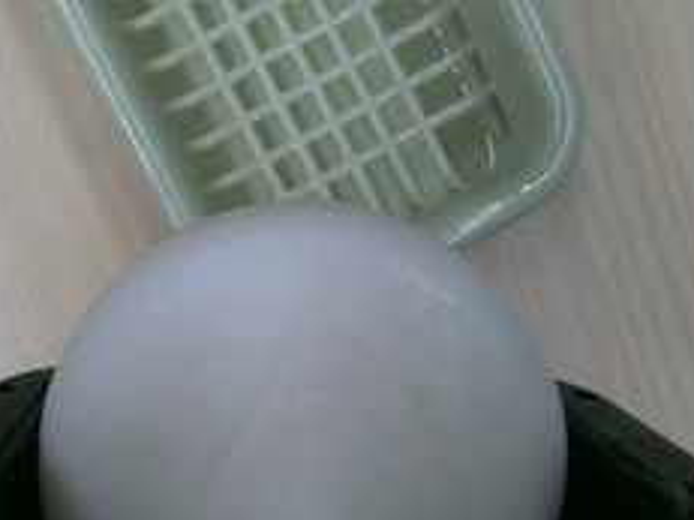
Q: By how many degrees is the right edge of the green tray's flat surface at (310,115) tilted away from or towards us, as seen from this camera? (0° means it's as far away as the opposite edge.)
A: away by 7°
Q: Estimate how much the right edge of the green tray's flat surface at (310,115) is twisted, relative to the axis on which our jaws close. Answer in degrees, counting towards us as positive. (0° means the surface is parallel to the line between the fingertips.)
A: 1
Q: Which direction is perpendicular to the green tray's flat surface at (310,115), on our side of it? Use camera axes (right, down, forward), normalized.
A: (0.18, -0.05, -0.98)
